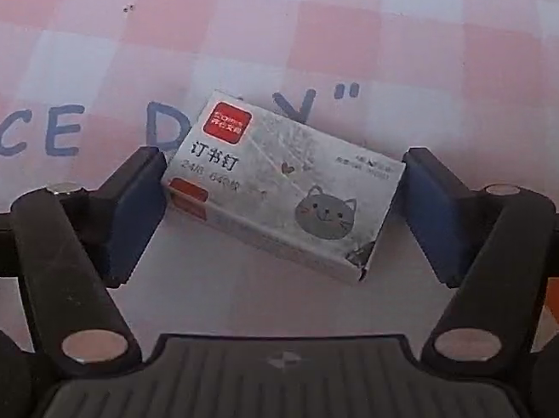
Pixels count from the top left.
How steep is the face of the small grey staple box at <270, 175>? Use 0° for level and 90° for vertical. 12°
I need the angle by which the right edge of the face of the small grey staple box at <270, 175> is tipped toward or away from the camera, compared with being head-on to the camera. toward by 2°
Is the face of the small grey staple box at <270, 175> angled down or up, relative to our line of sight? up
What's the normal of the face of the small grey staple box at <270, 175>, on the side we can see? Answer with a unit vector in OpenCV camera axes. [-0.03, -0.14, -0.99]
